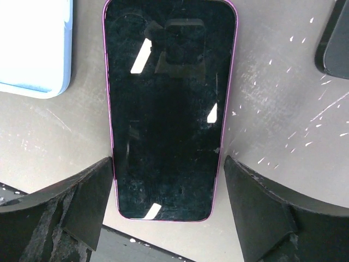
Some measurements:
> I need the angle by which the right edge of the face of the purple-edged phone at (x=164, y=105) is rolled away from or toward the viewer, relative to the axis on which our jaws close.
1° toward the viewer.
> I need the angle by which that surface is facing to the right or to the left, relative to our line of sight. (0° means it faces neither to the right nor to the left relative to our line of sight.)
3° to the left.
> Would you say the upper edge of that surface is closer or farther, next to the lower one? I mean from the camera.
Closer.
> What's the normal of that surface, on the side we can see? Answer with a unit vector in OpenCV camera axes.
(0.00, 0.38, -0.93)
